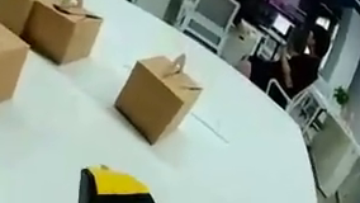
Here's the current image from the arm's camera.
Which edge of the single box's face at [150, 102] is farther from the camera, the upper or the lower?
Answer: the lower edge
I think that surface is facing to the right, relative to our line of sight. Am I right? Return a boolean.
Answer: false
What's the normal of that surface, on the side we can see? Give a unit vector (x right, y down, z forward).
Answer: [-0.33, 0.21, -0.92]
